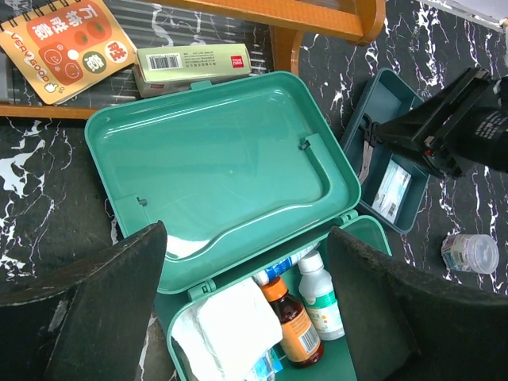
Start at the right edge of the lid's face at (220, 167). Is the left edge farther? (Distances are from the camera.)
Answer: No
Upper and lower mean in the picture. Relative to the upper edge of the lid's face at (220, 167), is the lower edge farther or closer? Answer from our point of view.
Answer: Closer
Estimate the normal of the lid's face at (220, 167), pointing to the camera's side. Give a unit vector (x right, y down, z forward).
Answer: [0.34, -0.28, -0.90]
